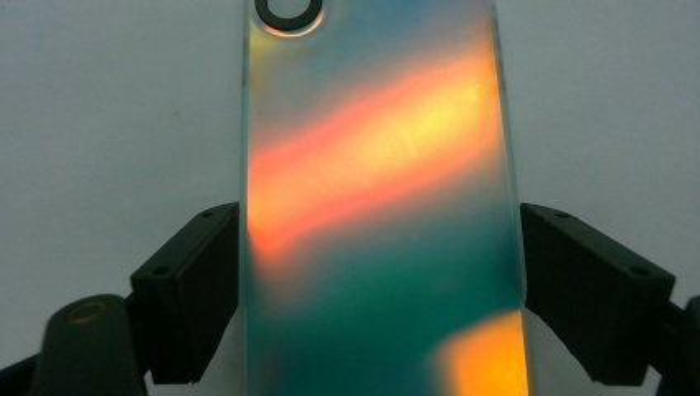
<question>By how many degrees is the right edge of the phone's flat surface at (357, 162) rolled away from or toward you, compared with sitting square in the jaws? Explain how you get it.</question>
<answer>Normal (right, down, forward): (0.06, -0.13, -0.99)
Line between the fingertips: (1.00, 0.00, 0.00)
Result: Away by 3 degrees.</answer>
